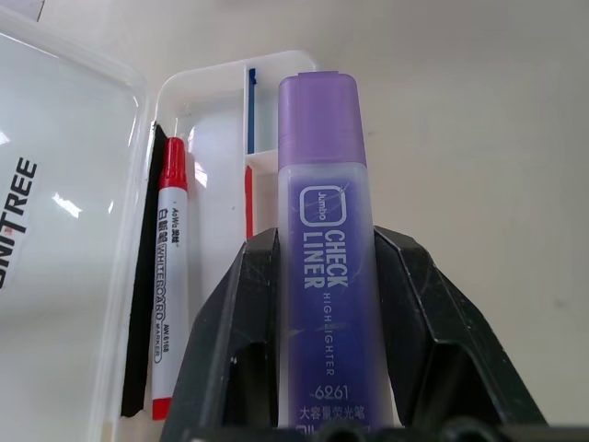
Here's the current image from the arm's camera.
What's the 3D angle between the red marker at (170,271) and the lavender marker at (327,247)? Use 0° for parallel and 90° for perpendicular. 5°.
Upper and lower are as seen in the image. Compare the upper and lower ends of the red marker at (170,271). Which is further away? Upper.
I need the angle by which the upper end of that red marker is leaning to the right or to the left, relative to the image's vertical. 2° right.
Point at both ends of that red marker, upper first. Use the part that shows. (175,137) and (167,418)
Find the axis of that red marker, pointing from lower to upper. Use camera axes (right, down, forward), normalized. [-0.11, -0.90, 0.41]
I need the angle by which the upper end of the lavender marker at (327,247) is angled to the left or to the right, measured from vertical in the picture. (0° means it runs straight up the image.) 3° left.
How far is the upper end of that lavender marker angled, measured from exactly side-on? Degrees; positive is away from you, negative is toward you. 24
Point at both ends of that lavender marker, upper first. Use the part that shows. (317,72) and (336,433)
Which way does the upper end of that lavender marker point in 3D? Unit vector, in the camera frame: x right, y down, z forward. [-0.01, -0.92, 0.40]
